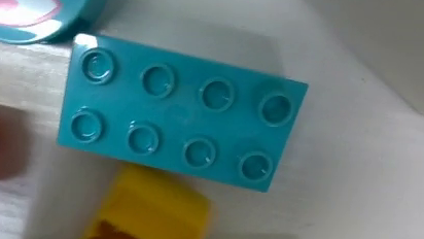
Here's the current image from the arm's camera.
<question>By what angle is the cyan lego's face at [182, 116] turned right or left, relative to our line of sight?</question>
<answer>right by 5°</answer>
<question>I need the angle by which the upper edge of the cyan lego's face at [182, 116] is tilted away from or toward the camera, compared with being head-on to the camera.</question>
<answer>toward the camera by 7°</answer>
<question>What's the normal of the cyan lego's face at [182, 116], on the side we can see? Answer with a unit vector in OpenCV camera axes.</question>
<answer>x=0.15, y=0.13, z=-0.98</answer>
